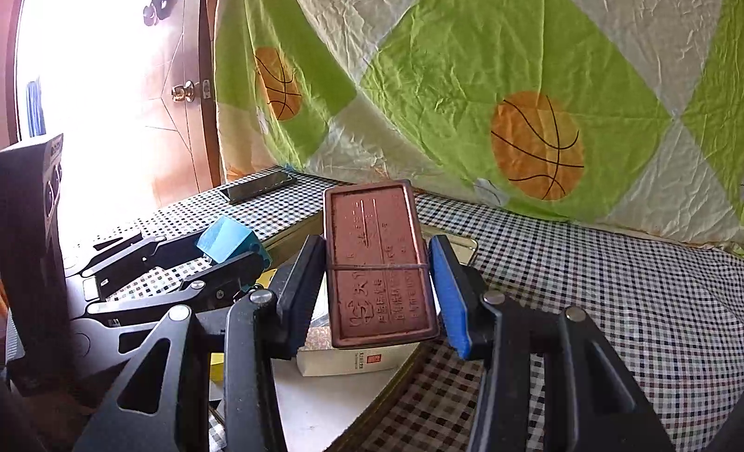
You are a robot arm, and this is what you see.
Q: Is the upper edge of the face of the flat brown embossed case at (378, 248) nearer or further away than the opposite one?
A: Further away
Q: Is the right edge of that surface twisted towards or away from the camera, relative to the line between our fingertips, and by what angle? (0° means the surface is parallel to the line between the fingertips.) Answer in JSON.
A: {"direction": "towards", "degrees": 4}
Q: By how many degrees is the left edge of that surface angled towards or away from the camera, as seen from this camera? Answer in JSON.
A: {"direction": "away", "degrees": 3}
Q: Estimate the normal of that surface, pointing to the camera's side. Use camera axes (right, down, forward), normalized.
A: (-0.07, -0.38, -0.92)
